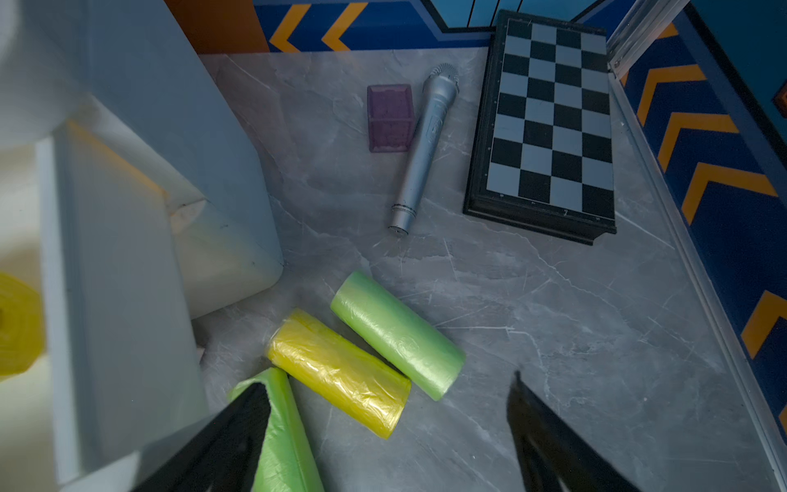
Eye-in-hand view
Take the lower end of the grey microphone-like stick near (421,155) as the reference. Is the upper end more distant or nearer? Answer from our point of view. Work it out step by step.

Ends: upper (449,64); lower (397,232)
Axis, lower to upper (right, down, forward): [0.31, -0.91, 0.27]
Result: more distant

